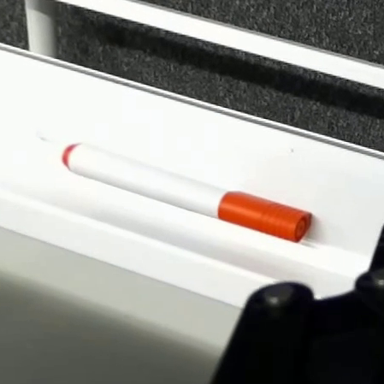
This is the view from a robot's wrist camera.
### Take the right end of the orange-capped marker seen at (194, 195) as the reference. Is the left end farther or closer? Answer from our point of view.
farther

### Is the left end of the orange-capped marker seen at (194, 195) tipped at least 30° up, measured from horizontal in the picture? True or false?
false

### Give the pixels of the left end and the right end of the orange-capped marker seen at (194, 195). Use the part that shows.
(62, 153) and (307, 230)

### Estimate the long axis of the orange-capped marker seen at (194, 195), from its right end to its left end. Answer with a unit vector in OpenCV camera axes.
x=-0.79, y=-0.27, z=0.55

